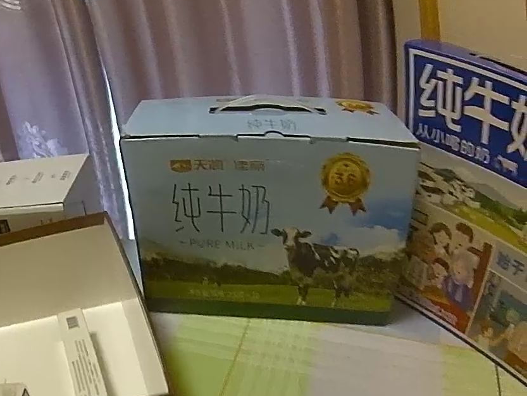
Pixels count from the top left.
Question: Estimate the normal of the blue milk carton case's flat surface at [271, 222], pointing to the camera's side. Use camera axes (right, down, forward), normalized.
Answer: [0.03, 0.46, -0.89]

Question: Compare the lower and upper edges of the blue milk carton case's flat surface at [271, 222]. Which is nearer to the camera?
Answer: Upper.

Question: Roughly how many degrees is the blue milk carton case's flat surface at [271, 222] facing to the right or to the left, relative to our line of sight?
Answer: 3° right.

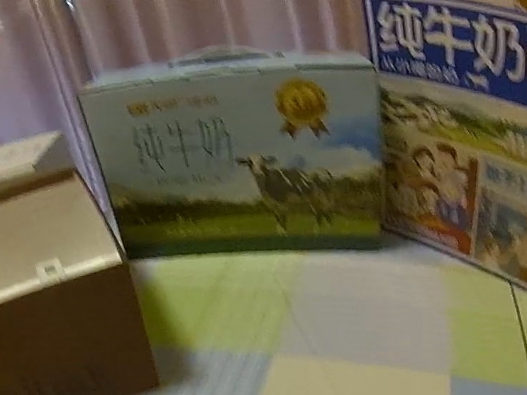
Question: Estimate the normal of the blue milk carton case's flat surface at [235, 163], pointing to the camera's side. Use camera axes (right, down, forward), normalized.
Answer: [0.00, 0.40, -0.91]

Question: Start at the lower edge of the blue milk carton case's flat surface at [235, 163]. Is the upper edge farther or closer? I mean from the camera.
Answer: Closer.

